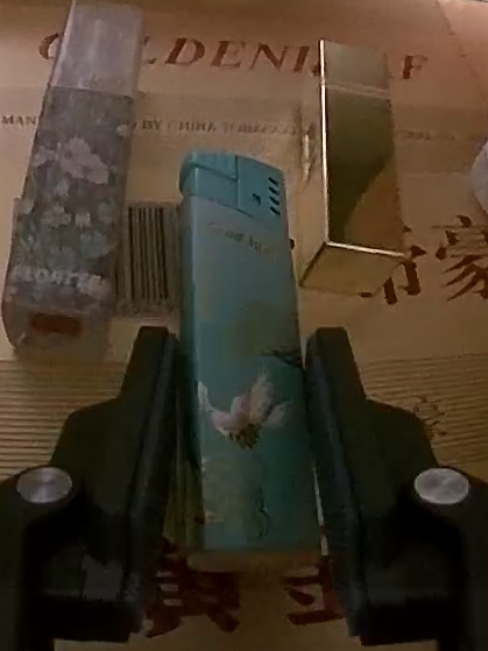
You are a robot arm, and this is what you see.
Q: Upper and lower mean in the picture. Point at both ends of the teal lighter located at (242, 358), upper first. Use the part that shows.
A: (226, 148) and (258, 565)
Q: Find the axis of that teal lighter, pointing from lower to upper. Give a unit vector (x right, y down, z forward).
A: (-0.07, -0.90, 0.43)
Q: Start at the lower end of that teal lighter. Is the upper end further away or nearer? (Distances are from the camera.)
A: further away
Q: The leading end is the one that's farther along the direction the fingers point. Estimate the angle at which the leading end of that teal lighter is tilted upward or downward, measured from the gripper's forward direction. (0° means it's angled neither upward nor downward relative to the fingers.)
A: 36 degrees up
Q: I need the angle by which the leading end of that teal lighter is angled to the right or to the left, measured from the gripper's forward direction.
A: 5 degrees left
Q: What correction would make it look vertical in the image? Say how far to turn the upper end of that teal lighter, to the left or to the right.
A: turn it 4 degrees right
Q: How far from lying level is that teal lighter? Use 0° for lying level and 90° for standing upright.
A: 0 degrees
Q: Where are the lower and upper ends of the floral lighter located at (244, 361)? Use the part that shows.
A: (261, 570) and (228, 149)
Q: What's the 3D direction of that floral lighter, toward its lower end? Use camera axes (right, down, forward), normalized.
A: (0.07, 0.90, -0.43)
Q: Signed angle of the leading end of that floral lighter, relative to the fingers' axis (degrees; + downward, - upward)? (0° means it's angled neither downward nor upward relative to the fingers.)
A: -36
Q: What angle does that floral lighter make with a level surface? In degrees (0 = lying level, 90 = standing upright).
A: 0 degrees
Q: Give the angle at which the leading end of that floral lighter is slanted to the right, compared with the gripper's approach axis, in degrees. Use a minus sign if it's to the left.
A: -5
